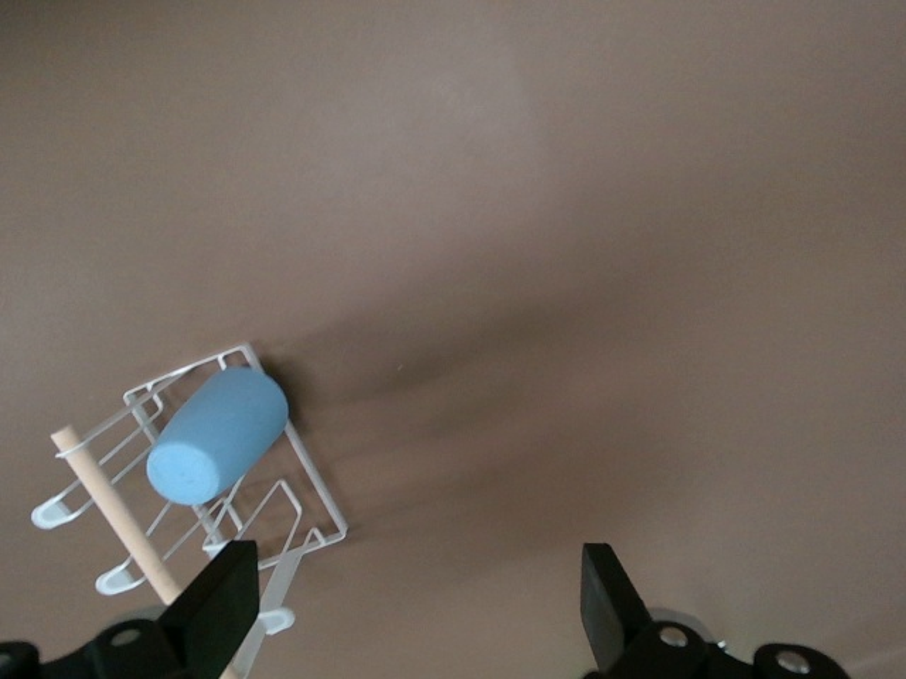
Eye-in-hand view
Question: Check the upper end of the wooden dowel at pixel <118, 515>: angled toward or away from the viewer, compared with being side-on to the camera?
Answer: toward the viewer

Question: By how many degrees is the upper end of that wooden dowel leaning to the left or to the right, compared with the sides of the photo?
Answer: 34° to the left

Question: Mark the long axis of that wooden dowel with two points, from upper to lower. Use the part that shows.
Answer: <60, 430> and <175, 599>

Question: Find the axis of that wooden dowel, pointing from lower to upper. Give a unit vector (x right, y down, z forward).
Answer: [-0.36, -0.89, -0.28]

